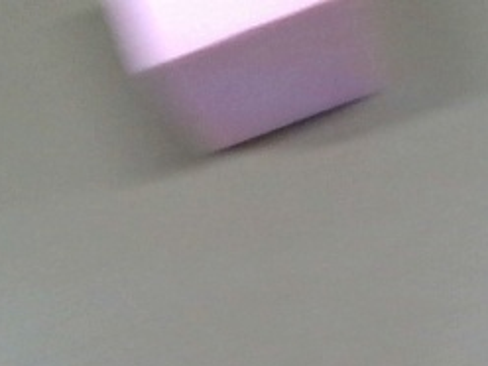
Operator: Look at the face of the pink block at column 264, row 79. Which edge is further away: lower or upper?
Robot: the lower edge
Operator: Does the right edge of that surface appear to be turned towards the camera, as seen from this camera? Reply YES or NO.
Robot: NO
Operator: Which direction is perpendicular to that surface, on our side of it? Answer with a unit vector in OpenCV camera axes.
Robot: [0.29, 0.88, -0.38]
